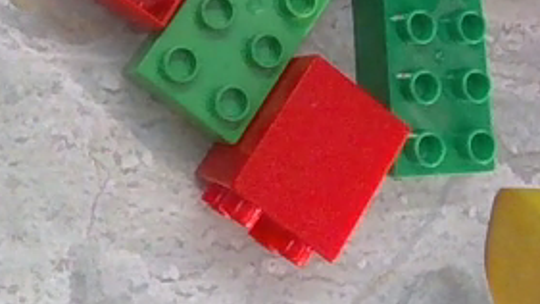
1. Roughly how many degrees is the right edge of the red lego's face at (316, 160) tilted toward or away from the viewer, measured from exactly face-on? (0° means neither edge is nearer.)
away by 24 degrees
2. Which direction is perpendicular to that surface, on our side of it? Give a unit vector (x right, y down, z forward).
(0.34, 0.06, -0.94)
